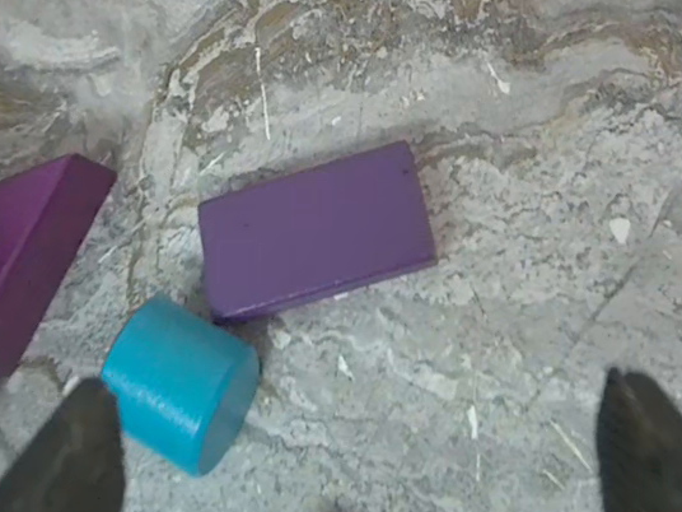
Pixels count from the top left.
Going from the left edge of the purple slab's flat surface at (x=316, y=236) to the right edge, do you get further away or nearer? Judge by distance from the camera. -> Nearer.
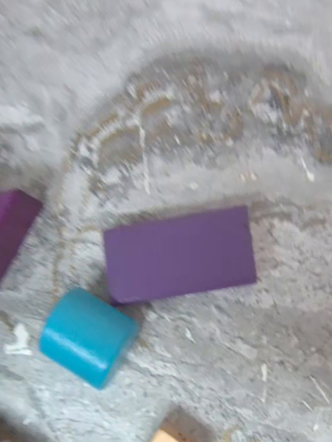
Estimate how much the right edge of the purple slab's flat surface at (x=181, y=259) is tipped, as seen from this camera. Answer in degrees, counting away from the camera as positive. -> -5
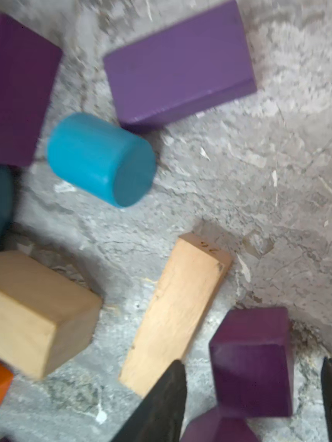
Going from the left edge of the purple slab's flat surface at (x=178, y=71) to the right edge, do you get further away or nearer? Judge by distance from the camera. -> Nearer.
